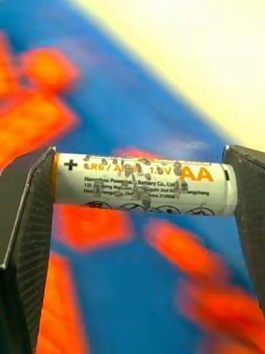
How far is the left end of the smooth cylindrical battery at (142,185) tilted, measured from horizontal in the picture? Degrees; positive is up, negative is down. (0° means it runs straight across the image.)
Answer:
4
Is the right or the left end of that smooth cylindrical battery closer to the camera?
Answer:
The left end
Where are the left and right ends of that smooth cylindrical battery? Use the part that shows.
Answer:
(53,179) and (236,192)
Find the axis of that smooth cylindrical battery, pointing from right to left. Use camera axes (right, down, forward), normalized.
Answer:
(-0.99, -0.07, -0.11)
